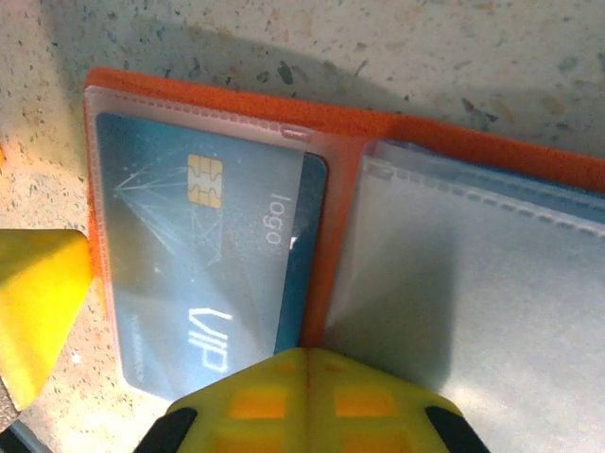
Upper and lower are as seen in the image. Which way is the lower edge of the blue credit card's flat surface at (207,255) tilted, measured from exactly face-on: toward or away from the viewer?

Away from the viewer

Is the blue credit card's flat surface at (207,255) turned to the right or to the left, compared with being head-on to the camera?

To the left

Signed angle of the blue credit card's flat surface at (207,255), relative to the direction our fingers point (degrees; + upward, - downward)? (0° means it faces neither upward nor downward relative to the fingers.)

3

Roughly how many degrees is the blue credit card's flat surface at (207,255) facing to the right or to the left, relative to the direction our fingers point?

To the left by 19°

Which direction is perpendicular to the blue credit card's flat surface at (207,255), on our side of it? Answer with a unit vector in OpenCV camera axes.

(-0.34, 0.36, -0.87)

